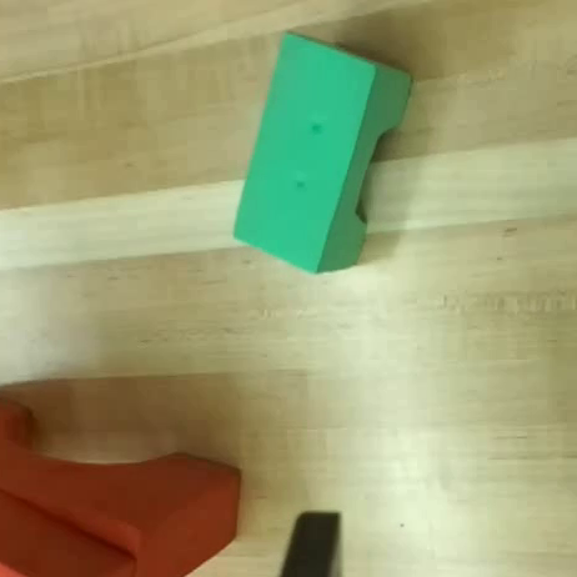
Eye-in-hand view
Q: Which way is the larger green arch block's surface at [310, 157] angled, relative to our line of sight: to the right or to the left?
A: left
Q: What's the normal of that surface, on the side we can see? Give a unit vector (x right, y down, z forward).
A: [-0.41, 0.13, -0.90]
